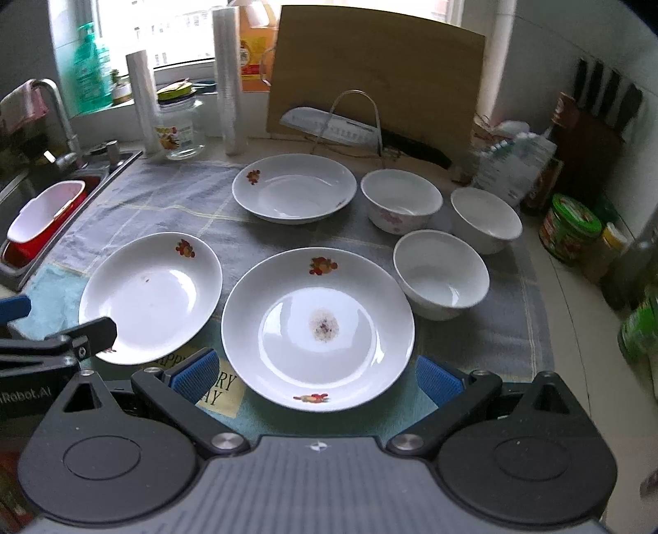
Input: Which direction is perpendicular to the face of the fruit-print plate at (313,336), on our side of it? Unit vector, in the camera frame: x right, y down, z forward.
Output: x=0.05, y=-0.68, z=-0.73
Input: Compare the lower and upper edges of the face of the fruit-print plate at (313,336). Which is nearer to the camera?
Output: Lower
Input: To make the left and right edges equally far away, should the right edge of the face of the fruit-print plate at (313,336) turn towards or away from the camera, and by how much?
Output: 0 deg
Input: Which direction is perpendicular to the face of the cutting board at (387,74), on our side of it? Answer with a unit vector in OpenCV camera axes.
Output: x=-0.16, y=0.45, z=-0.88
